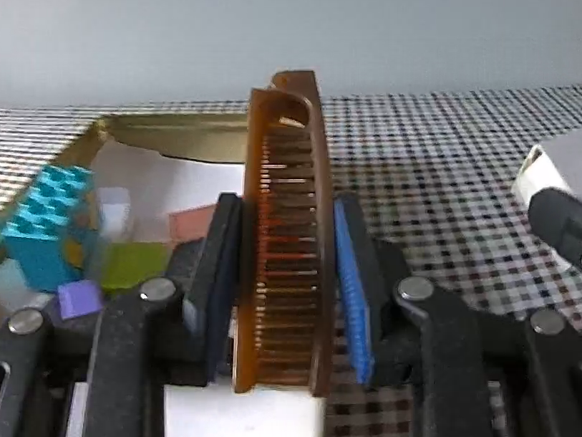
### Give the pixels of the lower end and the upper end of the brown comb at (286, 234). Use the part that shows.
(280, 395) and (291, 70)

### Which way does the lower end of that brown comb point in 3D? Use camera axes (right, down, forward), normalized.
(-0.03, 0.95, -0.30)

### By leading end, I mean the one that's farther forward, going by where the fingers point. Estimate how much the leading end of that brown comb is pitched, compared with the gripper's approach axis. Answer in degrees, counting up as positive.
41

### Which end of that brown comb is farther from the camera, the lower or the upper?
the upper end

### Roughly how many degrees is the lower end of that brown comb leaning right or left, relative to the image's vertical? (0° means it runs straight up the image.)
left by 2°

